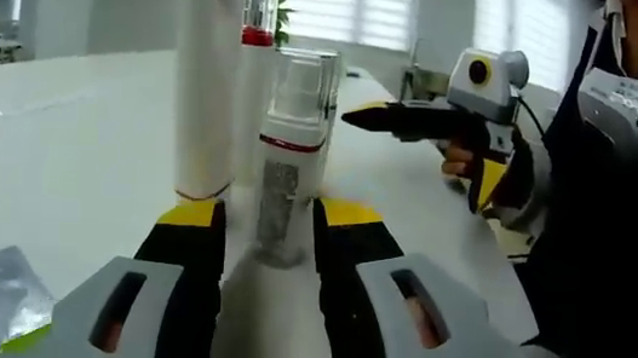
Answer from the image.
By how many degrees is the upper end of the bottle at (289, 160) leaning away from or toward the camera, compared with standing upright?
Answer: 0 deg
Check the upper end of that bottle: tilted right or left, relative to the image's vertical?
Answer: right
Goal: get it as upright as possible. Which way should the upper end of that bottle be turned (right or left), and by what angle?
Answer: turn it right by 1 deg
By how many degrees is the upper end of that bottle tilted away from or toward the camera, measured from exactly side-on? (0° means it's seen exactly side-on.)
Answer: toward the camera by 32 deg
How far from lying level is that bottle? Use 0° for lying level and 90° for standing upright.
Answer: 89 deg
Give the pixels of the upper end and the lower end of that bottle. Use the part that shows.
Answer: (302, 51) and (271, 266)
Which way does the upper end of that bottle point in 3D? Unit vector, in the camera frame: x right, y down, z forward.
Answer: [0.16, -0.86, -0.49]
